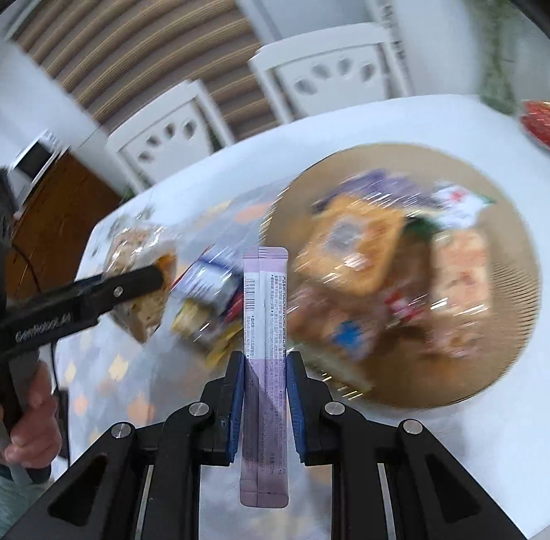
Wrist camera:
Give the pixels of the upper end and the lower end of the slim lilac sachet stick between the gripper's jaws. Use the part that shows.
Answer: [267, 247] and [264, 507]
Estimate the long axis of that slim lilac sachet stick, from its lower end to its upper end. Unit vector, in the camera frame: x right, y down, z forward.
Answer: [-0.01, -0.93, 0.36]
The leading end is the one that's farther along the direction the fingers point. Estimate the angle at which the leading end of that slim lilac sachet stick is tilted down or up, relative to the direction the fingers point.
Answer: 60 degrees up
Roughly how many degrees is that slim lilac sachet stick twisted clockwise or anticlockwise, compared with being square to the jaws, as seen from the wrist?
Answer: 1 degree clockwise
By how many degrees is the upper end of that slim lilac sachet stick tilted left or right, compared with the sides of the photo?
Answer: 1 degree right
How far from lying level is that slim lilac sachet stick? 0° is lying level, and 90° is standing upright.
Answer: 10 degrees
